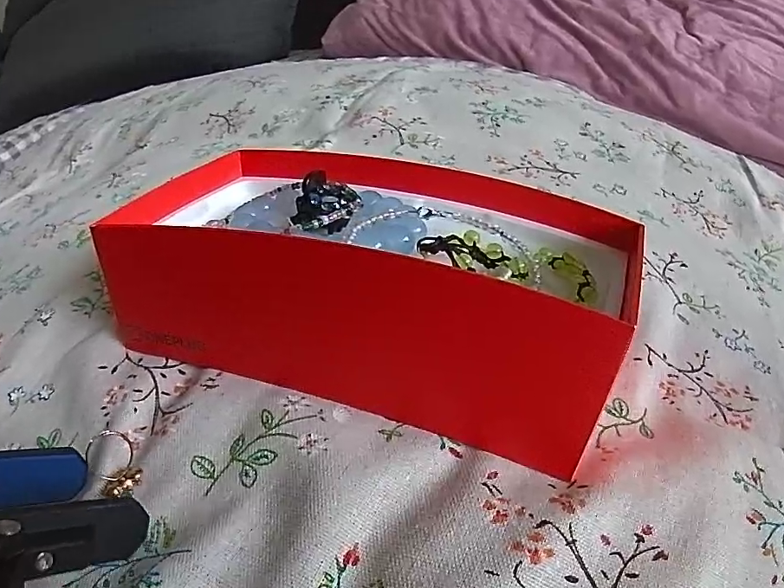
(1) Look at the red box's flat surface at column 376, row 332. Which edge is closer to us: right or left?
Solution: Right.
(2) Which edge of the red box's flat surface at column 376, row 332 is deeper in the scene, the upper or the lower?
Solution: Lower.
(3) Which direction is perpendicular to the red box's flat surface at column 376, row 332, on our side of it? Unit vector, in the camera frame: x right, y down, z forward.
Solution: (-0.39, 0.42, -0.82)
